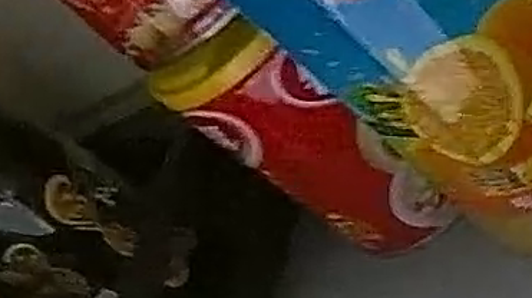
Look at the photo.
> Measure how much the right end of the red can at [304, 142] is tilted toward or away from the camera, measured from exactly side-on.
away by 30 deg
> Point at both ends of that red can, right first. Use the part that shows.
[429, 248] and [181, 37]
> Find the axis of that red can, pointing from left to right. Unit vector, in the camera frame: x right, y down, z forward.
[0.69, 0.56, 0.47]
